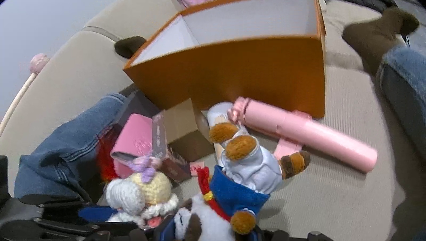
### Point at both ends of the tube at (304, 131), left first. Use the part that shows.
(229, 106) and (375, 163)

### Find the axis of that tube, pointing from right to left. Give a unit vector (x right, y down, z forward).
[-0.81, -0.26, 0.52]

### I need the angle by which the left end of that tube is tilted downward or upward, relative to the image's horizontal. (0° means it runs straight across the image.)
up by 21°

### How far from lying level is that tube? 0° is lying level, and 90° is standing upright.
4°

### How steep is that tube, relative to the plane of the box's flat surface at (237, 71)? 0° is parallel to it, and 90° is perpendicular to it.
9°

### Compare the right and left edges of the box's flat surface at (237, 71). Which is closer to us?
right

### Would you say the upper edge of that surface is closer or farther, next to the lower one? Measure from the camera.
closer

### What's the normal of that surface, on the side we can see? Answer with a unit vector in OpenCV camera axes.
[-0.38, 0.79, -0.48]

